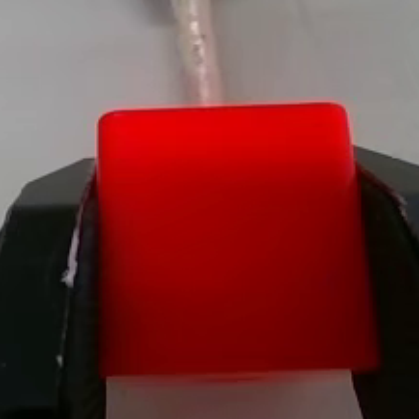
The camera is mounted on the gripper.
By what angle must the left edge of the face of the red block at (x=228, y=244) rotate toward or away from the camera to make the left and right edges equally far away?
Turn it away from the camera by 3 degrees.
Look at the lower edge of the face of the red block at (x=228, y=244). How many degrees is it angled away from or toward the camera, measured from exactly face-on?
Toward by 9 degrees.
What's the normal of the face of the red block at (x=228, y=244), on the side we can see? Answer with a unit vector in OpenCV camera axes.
x=0.03, y=-0.21, z=-0.98
